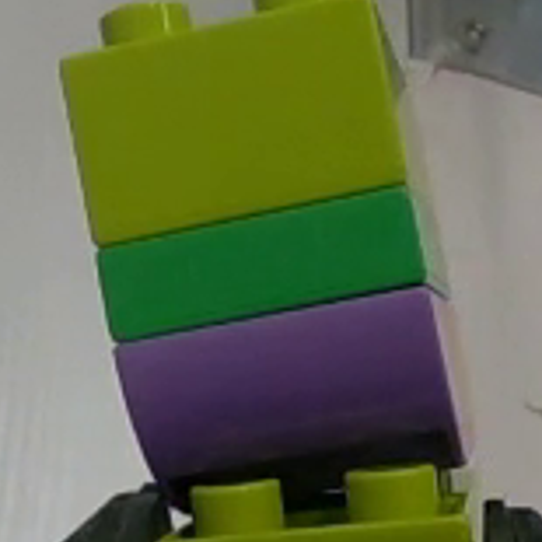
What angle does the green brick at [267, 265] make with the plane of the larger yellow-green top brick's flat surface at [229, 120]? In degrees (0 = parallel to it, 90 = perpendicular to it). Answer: 0°
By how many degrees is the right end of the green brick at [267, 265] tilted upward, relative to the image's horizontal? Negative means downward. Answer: 11
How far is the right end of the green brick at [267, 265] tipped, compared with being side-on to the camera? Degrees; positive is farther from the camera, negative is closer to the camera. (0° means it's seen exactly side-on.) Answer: -10
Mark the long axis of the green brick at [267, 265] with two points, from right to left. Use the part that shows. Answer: [428, 234] and [103, 297]
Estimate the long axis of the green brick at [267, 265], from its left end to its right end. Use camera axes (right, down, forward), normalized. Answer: x=0.97, y=-0.19, z=-0.16
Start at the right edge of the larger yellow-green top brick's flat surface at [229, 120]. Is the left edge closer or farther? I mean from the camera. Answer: farther
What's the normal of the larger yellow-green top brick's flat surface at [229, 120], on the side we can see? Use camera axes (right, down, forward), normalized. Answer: x=-0.17, y=-0.04, z=-0.99
